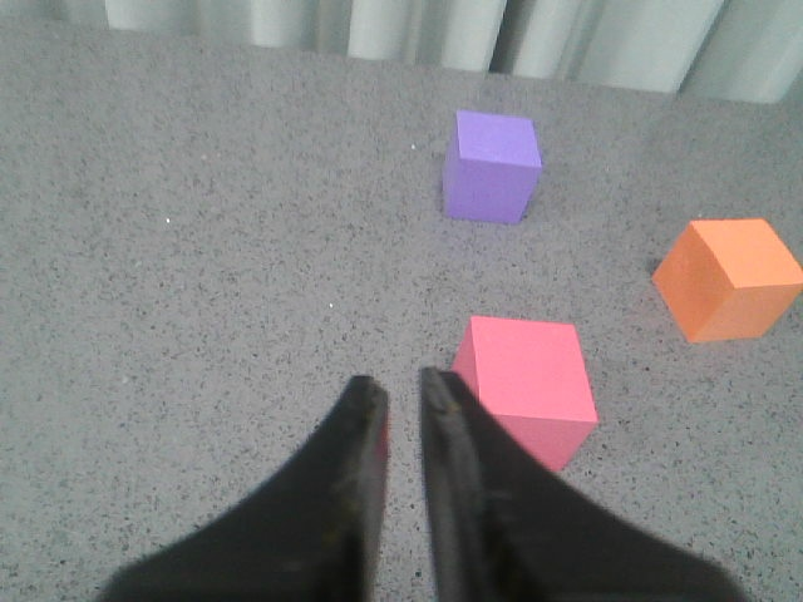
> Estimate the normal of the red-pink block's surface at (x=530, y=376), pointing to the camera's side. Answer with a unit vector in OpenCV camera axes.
x=0.13, y=-0.62, z=-0.78
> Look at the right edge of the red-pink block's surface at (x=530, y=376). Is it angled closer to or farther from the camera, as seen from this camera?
farther
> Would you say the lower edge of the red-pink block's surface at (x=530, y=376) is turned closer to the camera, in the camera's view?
yes
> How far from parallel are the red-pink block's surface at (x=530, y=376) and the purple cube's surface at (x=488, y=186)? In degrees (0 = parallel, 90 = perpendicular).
89 degrees
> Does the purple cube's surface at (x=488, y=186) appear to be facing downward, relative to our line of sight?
yes
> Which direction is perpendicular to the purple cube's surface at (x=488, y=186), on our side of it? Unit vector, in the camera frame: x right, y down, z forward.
x=-0.01, y=0.79, z=-0.61
